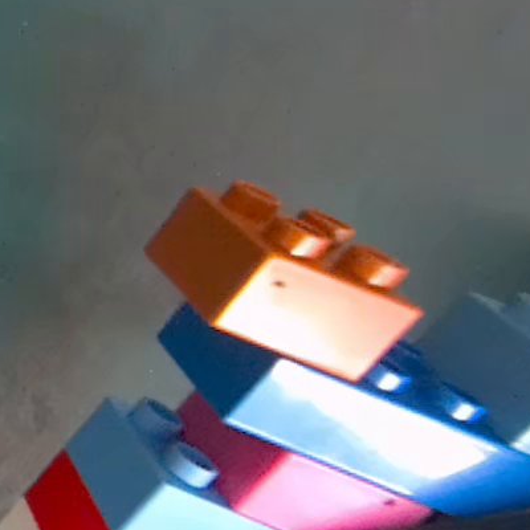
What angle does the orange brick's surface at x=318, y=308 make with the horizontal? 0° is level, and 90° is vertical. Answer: 25 deg.
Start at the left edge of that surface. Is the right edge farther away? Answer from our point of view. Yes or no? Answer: Yes.
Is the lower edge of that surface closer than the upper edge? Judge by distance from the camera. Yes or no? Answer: No.
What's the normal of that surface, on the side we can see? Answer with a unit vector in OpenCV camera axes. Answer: (0.60, 0.42, -0.68)
